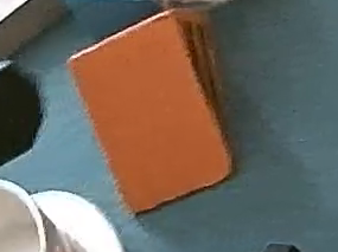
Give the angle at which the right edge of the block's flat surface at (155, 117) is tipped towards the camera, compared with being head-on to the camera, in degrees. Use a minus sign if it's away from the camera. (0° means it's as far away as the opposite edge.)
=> 19
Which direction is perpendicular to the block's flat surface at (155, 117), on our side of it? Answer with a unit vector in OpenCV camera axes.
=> x=-0.31, y=0.12, z=-0.94
